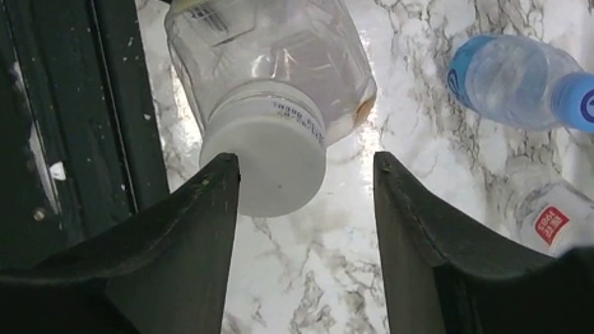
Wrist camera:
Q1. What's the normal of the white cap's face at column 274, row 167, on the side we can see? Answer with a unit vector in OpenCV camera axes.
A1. [0.05, 0.59, -0.81]

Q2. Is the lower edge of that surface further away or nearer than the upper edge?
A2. Further away

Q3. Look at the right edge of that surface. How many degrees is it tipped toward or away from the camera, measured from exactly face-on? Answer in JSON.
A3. {"direction": "away", "degrees": 1}

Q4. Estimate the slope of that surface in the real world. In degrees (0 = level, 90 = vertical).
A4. 13 degrees

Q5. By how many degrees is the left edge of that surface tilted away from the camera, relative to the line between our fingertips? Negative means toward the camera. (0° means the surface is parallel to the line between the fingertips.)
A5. -5

